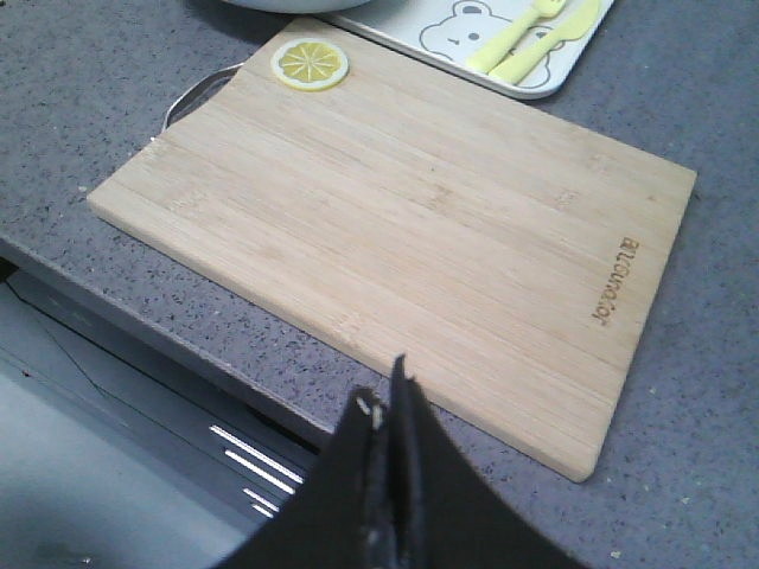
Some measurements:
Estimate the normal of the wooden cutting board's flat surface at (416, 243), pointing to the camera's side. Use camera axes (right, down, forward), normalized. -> [0.06, -0.53, -0.85]
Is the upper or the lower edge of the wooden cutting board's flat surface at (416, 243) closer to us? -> The lower edge
